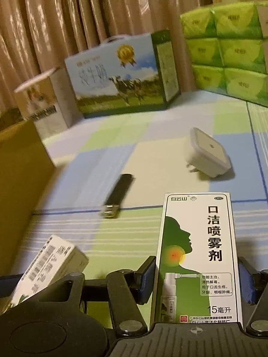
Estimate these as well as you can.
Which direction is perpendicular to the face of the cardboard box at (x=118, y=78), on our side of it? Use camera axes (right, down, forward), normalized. x=-0.42, y=0.64, z=-0.65
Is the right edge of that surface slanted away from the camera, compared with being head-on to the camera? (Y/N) N
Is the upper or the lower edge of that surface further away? Lower.
